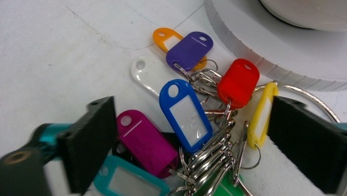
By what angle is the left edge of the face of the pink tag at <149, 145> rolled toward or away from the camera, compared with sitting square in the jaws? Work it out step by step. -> Normal (right, down, forward): x=0.04, y=-0.39, z=-0.92
Line between the fingertips: x=1.00, y=0.01, z=0.01
Result: 2 deg toward the camera
